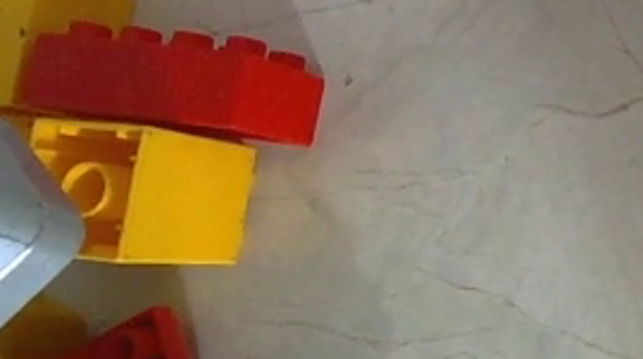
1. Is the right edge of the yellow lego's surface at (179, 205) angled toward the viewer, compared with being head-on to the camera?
no
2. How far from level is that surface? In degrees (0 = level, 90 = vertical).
87°
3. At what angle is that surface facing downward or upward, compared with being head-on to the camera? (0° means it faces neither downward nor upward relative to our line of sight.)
downward by 10°
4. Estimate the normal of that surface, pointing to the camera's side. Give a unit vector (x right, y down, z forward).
(0.78, 0.11, -0.61)
